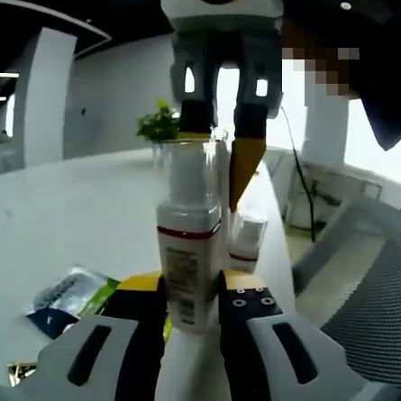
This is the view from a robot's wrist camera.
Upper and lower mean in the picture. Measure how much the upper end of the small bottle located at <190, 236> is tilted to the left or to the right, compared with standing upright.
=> 6 degrees to the left
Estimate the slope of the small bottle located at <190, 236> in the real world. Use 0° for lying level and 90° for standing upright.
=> 83 degrees
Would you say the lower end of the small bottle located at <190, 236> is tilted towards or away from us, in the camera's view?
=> Away from us
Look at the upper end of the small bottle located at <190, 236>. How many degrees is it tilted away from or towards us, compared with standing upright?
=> 3 degrees away from us
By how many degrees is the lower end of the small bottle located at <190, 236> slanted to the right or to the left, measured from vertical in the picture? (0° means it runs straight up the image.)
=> 0 degrees
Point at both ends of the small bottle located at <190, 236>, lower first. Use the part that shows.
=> <189, 332> and <190, 140>
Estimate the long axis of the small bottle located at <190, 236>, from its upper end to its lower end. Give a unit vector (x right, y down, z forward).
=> [-0.01, 0.96, 0.28]
